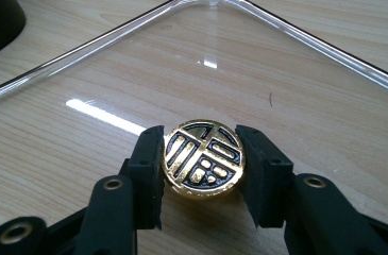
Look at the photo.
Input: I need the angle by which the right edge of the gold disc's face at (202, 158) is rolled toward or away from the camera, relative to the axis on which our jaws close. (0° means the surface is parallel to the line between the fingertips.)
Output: toward by 4 degrees
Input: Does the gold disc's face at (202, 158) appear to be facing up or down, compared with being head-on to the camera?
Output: up
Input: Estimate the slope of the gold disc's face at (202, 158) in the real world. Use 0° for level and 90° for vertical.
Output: 0 degrees
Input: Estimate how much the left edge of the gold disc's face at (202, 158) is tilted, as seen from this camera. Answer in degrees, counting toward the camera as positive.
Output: 2
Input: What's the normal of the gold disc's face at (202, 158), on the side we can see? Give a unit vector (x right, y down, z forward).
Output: (0.00, -0.55, -0.84)
